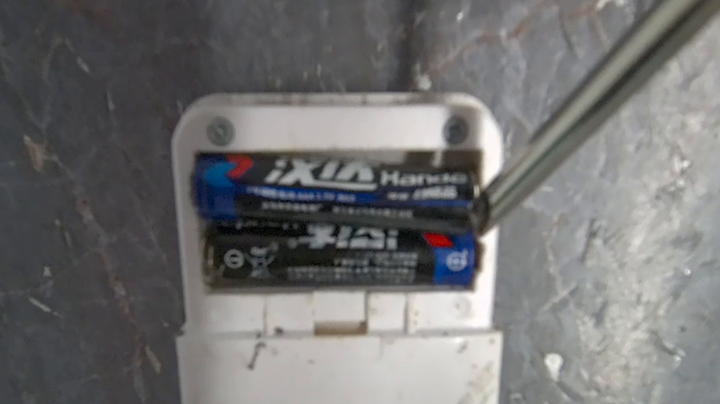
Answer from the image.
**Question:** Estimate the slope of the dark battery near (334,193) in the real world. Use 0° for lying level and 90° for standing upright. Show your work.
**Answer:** Ends: right (475,202); left (192,183)
Axis, left to right (right, down, forward): x=1.00, y=0.06, z=0.07
Up: x=-0.08, y=0.12, z=-0.99
Result: 8°

